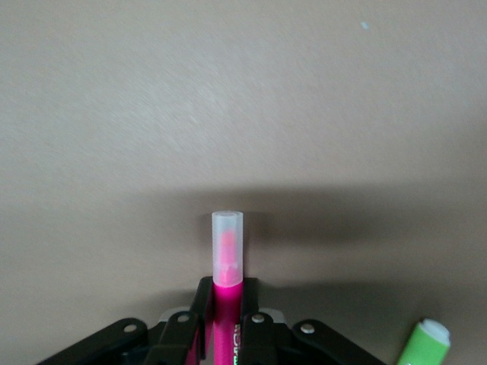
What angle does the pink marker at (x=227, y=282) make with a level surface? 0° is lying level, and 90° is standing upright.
0°
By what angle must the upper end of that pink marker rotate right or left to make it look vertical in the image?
Turn it 1° left
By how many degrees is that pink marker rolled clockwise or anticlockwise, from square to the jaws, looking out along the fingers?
2° clockwise
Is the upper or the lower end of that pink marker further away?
Lower
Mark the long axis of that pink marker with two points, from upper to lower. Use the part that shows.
(x=228, y=211) and (x=226, y=364)
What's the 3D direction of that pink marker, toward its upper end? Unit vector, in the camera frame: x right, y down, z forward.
x=0.02, y=-1.00, z=-0.08
